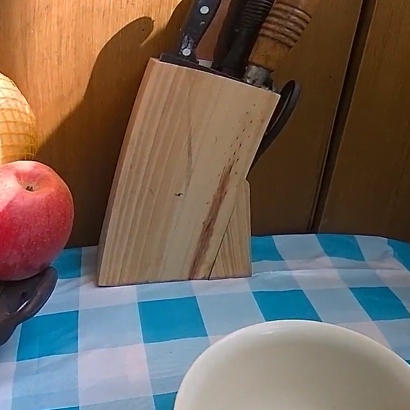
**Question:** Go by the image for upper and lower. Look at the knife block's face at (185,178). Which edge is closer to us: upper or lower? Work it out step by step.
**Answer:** Normal (right, down, forward): (0.19, 0.40, -0.90)
Result: The upper edge.

